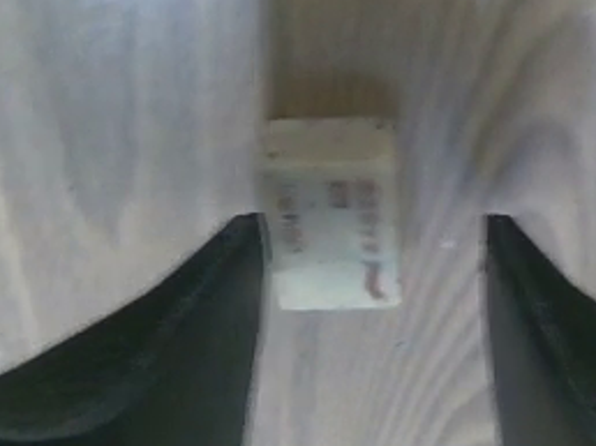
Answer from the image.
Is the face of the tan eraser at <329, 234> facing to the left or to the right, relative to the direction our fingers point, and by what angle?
left by 2 degrees
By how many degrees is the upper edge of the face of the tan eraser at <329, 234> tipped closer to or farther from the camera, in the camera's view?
closer by 39 degrees
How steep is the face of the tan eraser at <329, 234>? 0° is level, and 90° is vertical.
4 degrees
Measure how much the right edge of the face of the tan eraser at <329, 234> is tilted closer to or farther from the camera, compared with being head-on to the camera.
closer by 7 degrees
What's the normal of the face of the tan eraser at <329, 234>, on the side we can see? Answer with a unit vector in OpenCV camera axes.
(-0.12, 0.62, -0.77)
